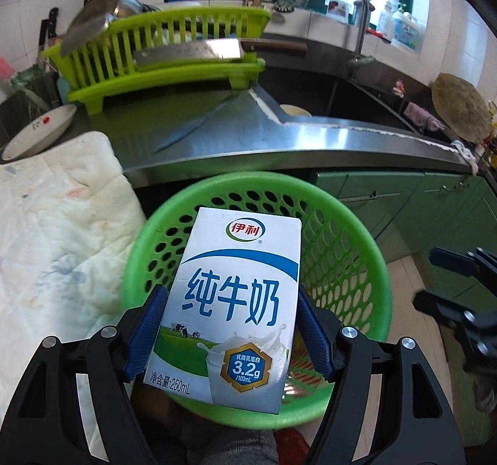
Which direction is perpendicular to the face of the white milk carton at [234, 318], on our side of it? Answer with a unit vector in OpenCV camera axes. (-0.03, -0.57, -0.82)
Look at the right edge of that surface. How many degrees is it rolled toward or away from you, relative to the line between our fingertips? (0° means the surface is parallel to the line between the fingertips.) 7° toward me
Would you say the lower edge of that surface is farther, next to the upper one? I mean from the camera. nope
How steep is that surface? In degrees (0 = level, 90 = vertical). 7°
